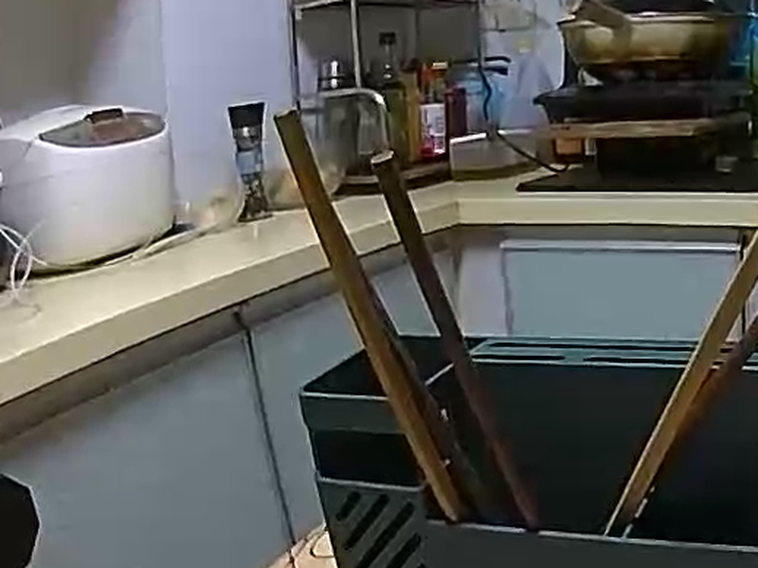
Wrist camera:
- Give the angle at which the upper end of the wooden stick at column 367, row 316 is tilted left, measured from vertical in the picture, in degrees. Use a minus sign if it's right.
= 24
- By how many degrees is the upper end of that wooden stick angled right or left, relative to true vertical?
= Left by 15°
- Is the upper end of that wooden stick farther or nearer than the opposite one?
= Nearer
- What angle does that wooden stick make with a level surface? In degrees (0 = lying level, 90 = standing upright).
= 69°
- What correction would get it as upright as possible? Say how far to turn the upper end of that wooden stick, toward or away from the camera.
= Turn it away from the camera by 15°
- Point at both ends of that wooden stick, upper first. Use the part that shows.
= column 283, row 109 and column 465, row 518
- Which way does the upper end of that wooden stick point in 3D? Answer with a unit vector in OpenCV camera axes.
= x=-0.37, y=-0.83, z=-0.43
